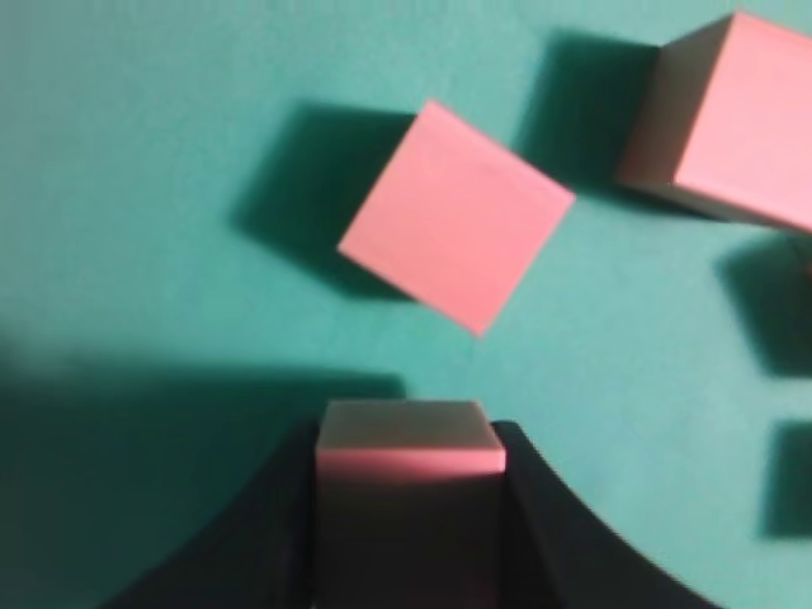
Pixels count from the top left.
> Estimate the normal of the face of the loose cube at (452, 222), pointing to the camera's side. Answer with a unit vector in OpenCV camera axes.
[0.01, 0.17, -0.98]
